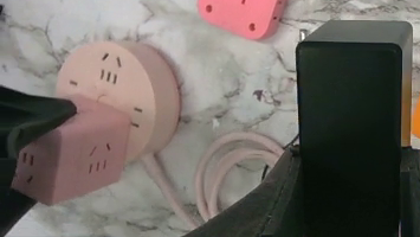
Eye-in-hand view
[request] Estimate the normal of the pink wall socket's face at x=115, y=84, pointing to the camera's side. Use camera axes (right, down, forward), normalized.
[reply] (-0.49, 0.11, -0.86)
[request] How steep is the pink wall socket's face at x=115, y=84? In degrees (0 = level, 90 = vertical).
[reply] 3 deg
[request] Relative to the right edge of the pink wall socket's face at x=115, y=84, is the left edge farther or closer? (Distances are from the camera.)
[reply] Farther
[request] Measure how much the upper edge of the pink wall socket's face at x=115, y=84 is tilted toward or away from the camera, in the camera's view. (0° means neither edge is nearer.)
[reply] 4 deg toward
